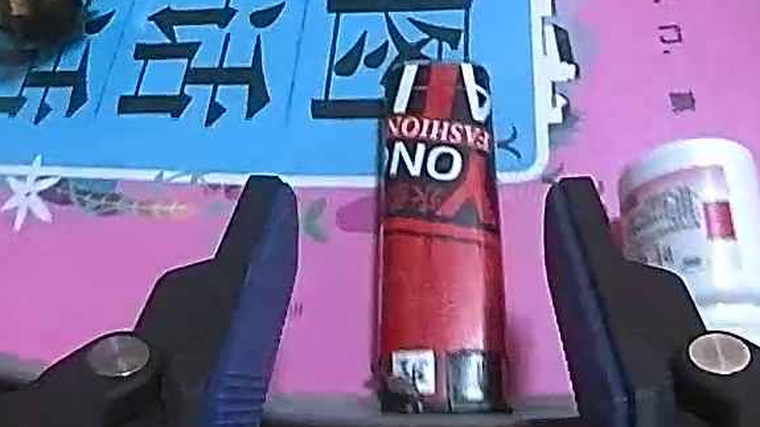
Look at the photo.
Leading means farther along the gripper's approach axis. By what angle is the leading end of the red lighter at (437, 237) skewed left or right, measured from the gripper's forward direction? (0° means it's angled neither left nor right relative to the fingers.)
0 deg

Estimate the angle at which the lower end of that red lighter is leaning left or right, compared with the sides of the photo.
1 deg right

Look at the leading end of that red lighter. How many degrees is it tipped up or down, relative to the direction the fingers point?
32 deg up

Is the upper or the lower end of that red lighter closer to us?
the lower end

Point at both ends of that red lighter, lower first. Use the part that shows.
(440, 413) and (435, 60)

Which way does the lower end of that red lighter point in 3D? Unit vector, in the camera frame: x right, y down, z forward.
[-0.03, 0.89, -0.46]

